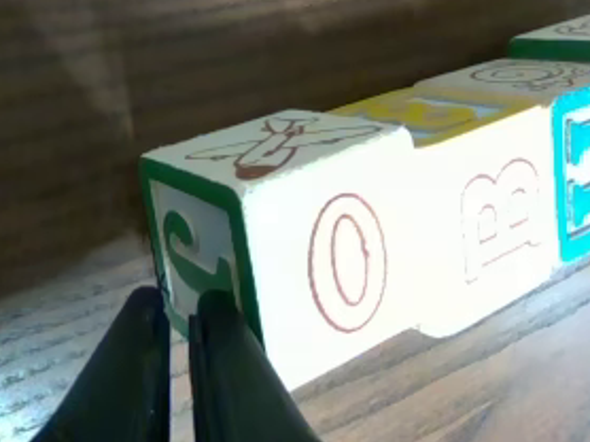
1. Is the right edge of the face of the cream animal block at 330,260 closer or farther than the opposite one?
farther
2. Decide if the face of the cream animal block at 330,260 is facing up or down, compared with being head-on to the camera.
down
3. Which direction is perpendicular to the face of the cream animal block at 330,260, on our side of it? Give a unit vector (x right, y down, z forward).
x=0.60, y=0.22, z=-0.77
